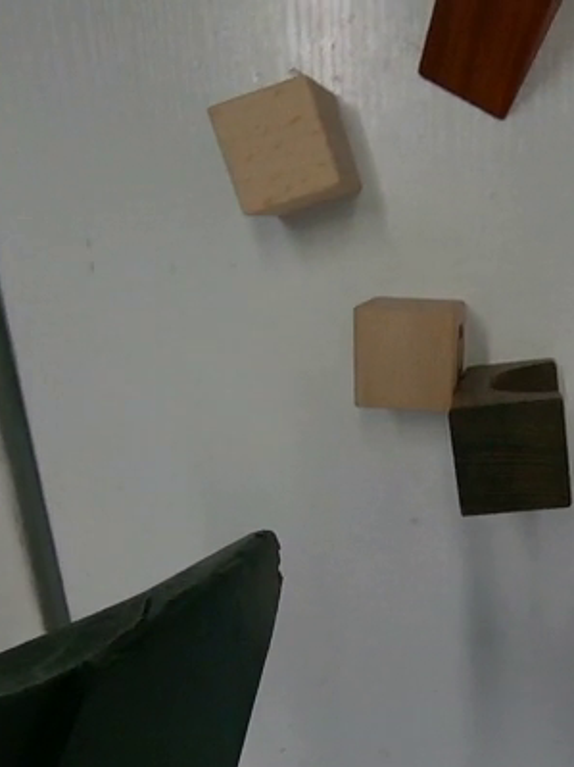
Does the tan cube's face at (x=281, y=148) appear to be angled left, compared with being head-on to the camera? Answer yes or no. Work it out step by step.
Normal (right, down, forward): (-0.27, 0.20, -0.94)
Result: Yes.
